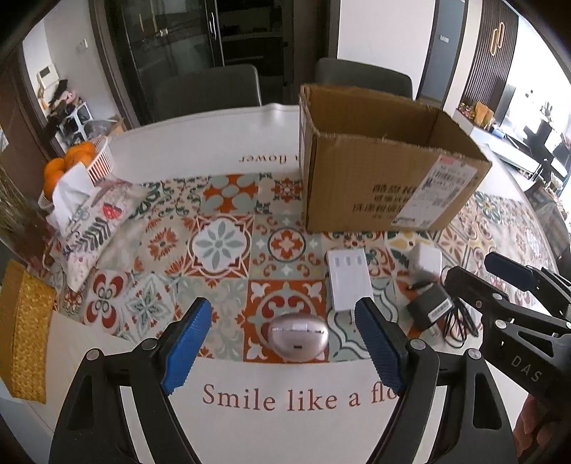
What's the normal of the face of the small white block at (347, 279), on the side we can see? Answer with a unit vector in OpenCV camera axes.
(-0.01, -0.53, -0.85)
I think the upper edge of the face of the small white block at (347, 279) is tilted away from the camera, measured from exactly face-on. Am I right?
Yes.
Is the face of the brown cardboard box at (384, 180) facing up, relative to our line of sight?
No.
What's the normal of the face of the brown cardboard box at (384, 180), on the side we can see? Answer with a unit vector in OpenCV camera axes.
(0.01, 0.83, -0.55)
